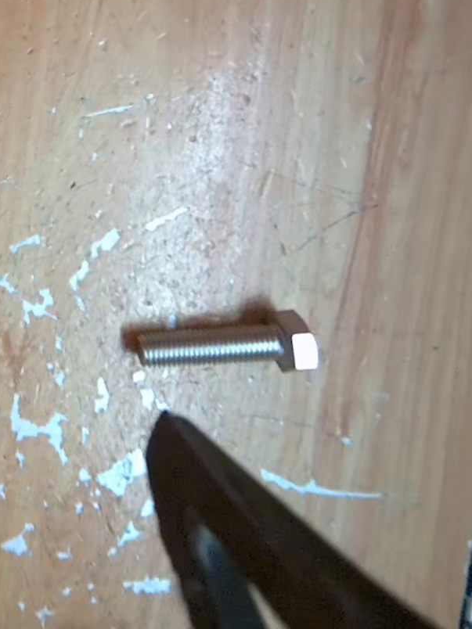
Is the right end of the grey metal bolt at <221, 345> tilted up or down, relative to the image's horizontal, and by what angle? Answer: Up by 3 degrees.
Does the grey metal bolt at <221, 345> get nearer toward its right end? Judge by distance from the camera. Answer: No.
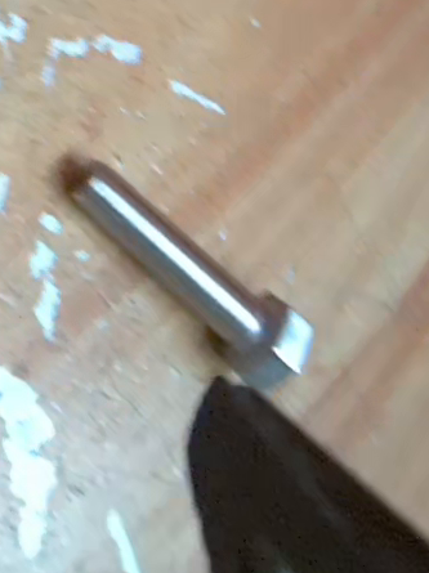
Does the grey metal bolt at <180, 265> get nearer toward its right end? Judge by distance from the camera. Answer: No.
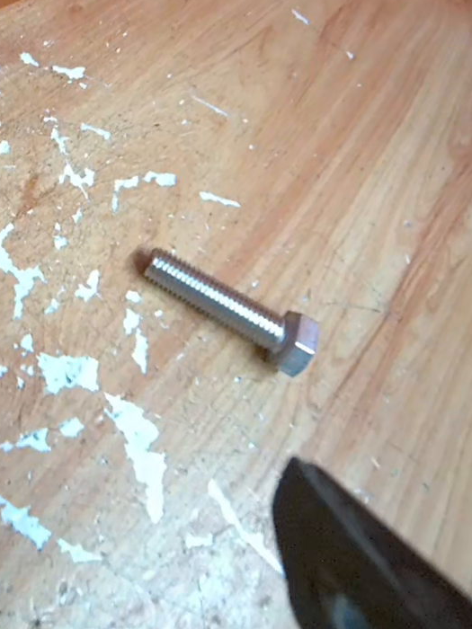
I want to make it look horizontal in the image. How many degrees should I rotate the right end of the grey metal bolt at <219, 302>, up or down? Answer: Turn it up by 30 degrees.
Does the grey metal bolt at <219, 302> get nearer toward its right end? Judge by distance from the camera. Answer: No.
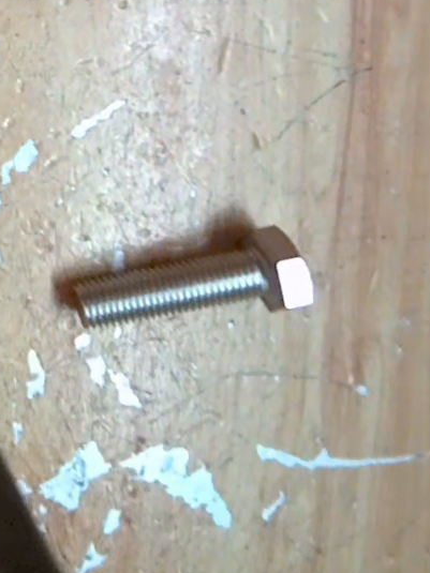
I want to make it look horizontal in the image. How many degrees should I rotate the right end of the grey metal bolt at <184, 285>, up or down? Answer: Turn it down by 10 degrees.
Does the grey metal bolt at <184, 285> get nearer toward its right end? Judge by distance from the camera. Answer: No.
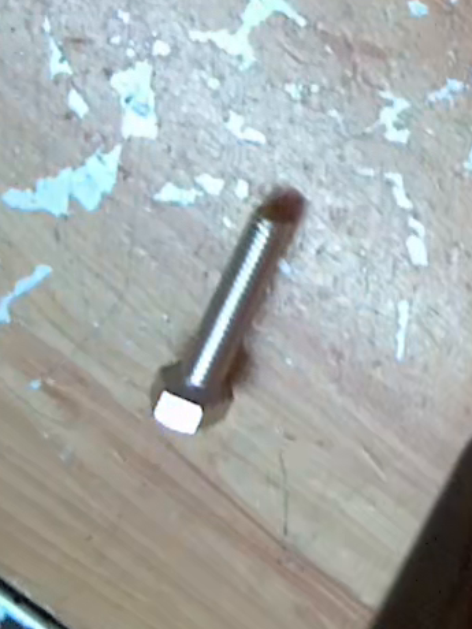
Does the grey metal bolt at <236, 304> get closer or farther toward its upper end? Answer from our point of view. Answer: Closer.
